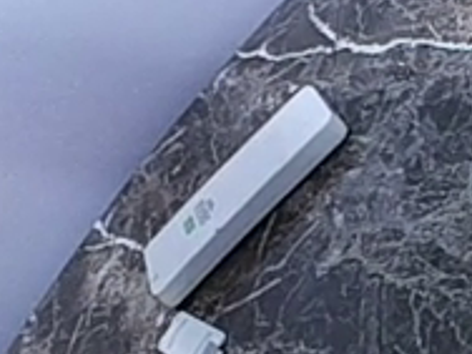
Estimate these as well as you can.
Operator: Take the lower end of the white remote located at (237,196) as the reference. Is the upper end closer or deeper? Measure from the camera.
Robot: closer
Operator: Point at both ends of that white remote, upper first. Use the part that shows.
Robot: (329,106) and (148,289)
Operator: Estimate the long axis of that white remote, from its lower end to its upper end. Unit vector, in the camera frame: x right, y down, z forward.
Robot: (0.71, -0.69, -0.16)
